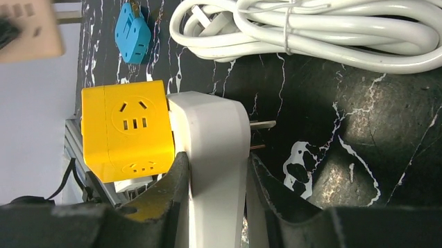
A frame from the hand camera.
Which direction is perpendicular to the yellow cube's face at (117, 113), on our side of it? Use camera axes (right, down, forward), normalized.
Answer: (0.16, -0.41, -0.90)
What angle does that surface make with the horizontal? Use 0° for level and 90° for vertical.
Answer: 63 deg
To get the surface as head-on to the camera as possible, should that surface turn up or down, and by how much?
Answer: turn it 27 deg down
